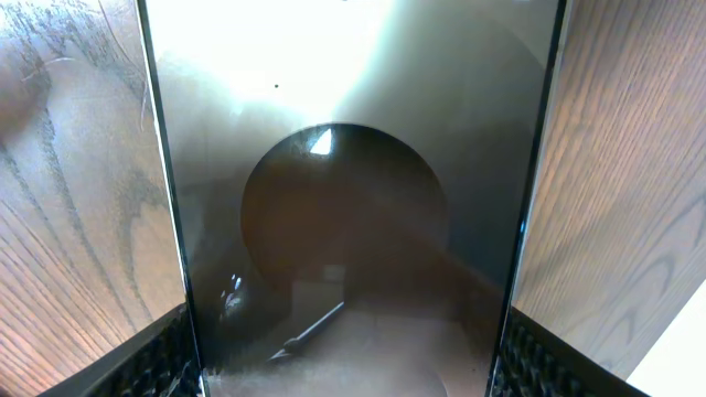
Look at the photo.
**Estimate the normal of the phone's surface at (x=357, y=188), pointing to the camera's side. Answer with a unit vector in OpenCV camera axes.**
(-0.04, 0.33, -0.94)

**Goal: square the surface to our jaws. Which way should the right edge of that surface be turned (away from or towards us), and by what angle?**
Turn it away from us by 2 degrees.

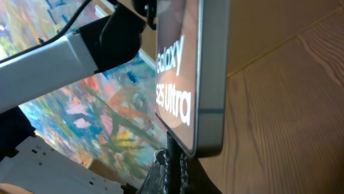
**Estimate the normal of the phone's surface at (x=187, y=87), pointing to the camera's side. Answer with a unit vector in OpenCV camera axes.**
(-0.97, -0.02, -0.23)

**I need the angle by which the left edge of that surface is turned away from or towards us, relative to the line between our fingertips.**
Away from us by 77 degrees.

